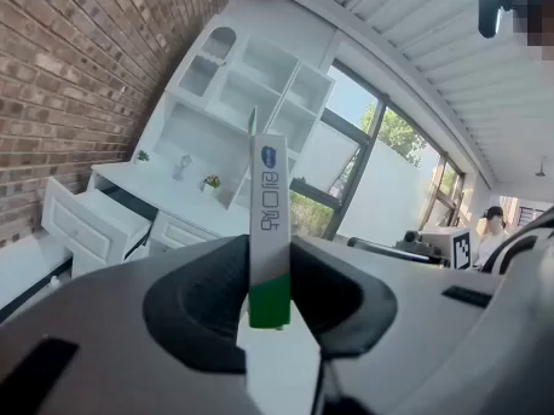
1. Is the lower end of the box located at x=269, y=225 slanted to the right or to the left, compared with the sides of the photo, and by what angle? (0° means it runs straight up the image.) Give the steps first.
Ends: lower x=268, y=328; upper x=269, y=133
Result: 0 deg
